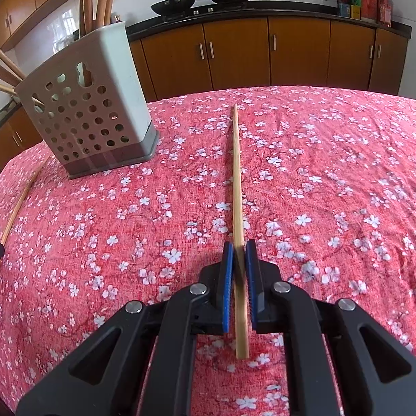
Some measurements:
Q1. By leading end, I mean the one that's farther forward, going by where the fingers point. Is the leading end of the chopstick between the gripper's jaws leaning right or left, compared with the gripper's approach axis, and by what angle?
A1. 2° left

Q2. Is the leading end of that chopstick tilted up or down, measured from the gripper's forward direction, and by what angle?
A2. 36° up

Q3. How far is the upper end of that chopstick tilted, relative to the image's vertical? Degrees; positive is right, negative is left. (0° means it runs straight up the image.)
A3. -2

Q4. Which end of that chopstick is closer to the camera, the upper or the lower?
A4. lower

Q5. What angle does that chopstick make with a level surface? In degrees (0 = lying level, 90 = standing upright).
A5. 1°

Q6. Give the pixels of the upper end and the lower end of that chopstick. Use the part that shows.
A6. 235,104 and 242,358

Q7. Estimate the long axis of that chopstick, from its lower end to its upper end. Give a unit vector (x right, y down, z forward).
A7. x=0.07, y=-0.81, z=0.59

